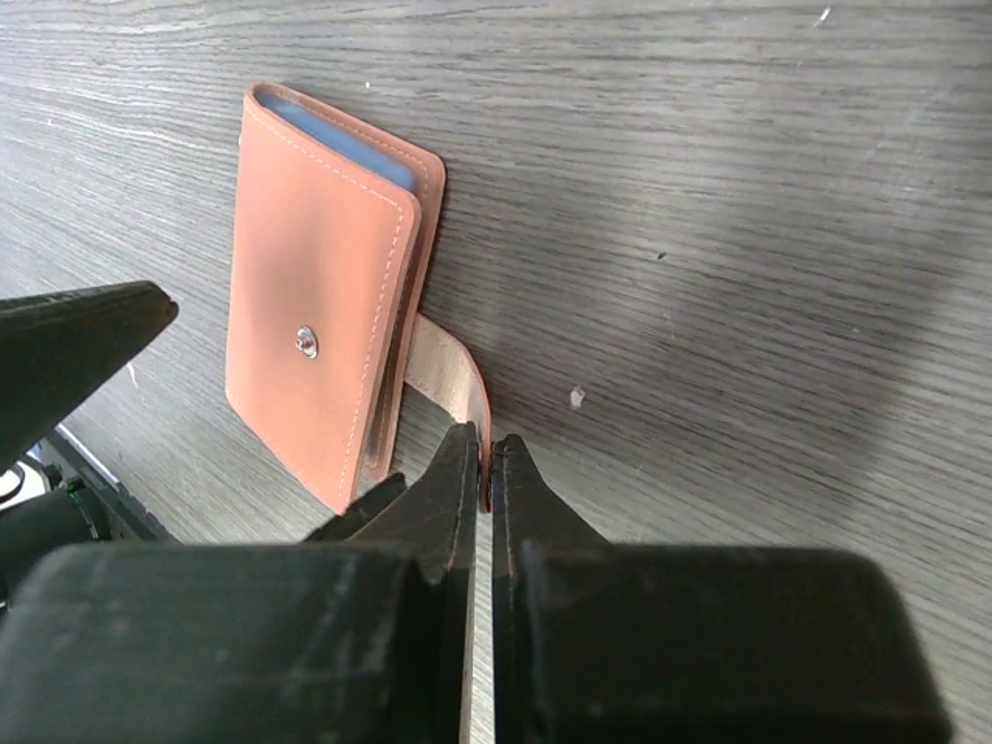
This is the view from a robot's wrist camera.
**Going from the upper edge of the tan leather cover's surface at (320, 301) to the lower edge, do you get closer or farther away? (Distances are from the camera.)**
Farther away.

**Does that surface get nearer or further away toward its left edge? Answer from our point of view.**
Further away.

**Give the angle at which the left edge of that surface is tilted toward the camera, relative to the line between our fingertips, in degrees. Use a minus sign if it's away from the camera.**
-40

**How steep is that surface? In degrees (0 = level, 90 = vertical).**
2 degrees.

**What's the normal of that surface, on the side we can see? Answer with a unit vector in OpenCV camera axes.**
[-0.65, 0.24, -0.72]

